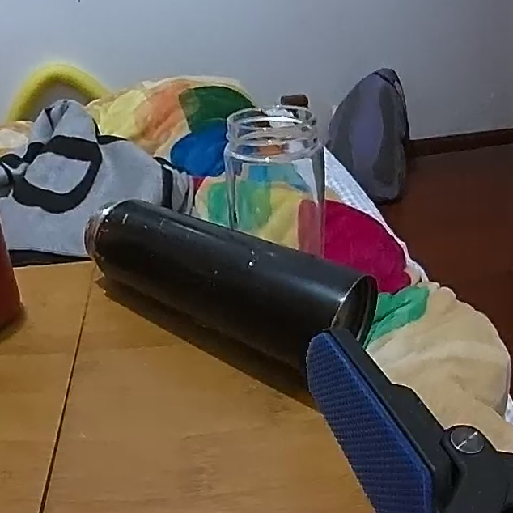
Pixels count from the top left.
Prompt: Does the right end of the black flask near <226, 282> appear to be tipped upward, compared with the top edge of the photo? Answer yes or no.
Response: no

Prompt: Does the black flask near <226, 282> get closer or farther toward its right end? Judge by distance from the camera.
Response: closer

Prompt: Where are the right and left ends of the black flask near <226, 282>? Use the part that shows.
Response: <365, 337> and <87, 224>

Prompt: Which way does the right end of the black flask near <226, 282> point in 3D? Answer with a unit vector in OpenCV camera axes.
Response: [0.80, 0.27, -0.54]

